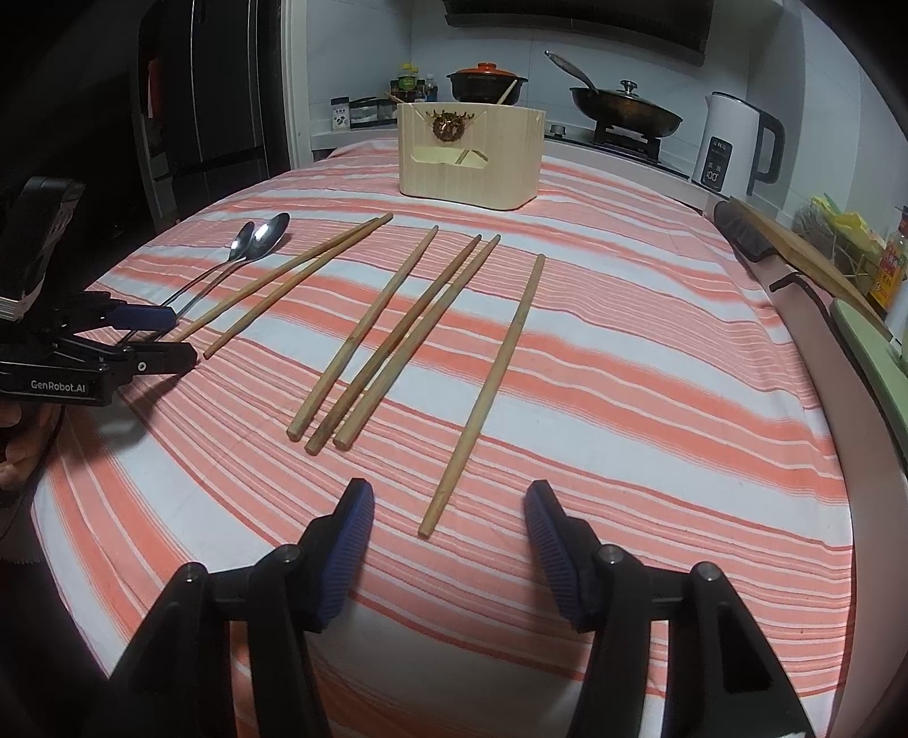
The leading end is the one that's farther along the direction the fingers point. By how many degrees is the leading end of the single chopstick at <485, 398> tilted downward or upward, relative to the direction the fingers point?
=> up by 32 deg
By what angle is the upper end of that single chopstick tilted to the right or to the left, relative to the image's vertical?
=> right by 23 deg
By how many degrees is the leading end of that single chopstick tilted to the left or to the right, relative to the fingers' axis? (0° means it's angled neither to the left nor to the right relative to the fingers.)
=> right by 25 deg
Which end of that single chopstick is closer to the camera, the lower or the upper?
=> lower
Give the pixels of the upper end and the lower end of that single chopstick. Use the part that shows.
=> <544, 255> and <422, 538>
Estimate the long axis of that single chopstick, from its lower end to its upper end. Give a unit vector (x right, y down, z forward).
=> [0.36, -0.63, 0.69]
